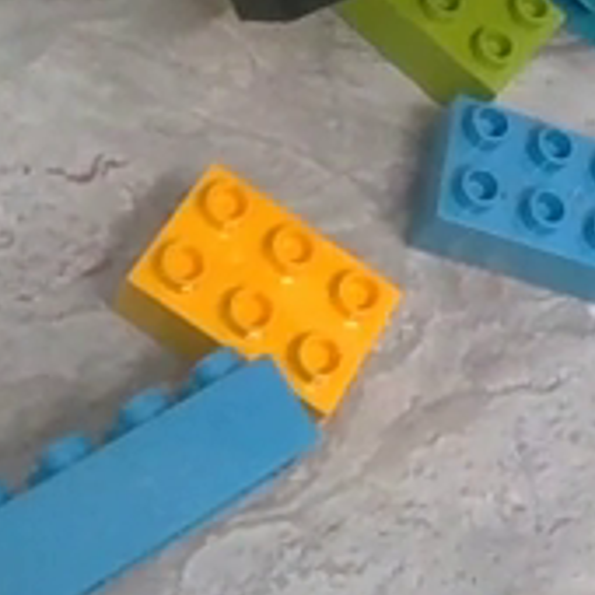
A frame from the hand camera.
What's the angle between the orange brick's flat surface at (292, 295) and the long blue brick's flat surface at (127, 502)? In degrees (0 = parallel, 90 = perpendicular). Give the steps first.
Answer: Normal (right, down, forward): x=0.23, y=-0.30, z=-0.93
Other normal: x=0.27, y=-0.29, z=-0.92
Result: 3 degrees
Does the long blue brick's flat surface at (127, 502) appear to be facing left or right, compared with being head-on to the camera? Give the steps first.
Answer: Normal (right, down, forward): x=0.27, y=-0.29, z=-0.92
Result: Right
